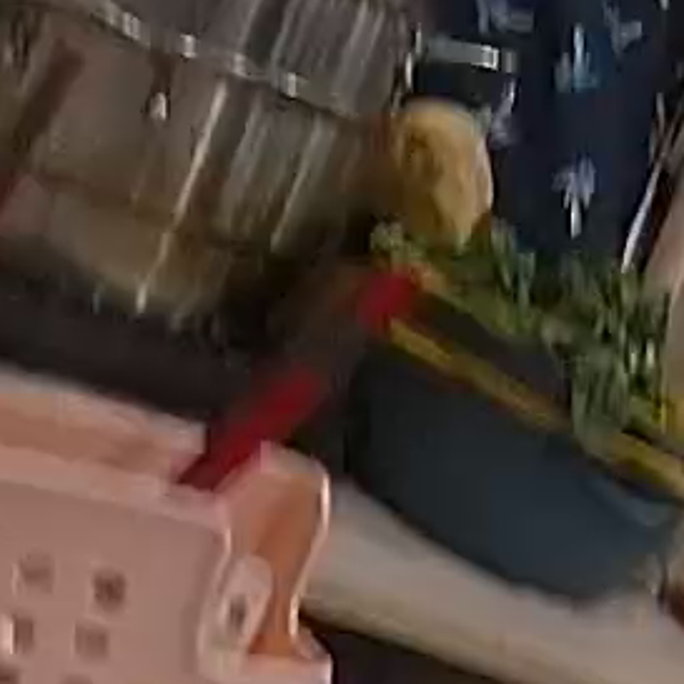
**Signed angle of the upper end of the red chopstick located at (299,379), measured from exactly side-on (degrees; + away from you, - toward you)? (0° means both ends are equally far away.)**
5

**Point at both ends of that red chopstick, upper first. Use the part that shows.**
(411,268) and (187,493)

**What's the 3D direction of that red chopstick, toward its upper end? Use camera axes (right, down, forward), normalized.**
x=0.70, y=-0.71, z=0.12

